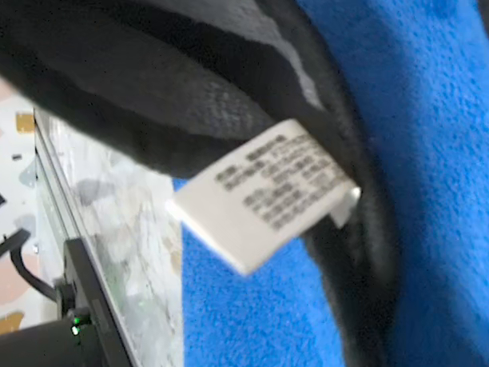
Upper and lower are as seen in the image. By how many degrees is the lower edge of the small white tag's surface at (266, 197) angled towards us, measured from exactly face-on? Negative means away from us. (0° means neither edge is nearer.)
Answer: 35
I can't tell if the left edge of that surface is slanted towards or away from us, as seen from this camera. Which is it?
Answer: towards
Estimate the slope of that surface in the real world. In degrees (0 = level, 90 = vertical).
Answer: 82°
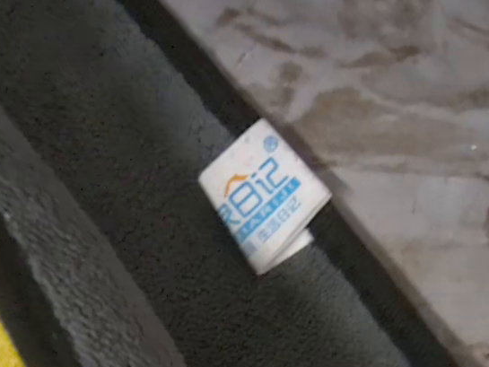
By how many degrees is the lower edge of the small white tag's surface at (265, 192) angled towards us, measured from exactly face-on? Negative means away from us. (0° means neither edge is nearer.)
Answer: 19
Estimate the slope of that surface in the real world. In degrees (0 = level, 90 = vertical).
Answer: 5°
